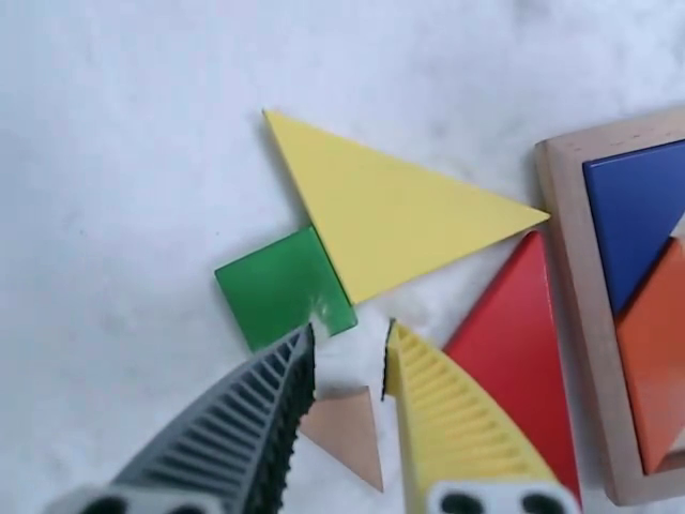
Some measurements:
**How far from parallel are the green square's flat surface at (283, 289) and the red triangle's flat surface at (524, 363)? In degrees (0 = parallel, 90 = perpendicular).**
3°.

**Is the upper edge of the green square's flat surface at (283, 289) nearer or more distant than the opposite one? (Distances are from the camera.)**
Nearer.

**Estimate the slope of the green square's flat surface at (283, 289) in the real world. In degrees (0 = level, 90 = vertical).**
2°.

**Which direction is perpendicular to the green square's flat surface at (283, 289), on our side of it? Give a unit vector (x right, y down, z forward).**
x=-0.01, y=0.07, z=-1.00

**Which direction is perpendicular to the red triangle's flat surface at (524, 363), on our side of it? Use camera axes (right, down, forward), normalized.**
x=-0.03, y=0.03, z=-1.00

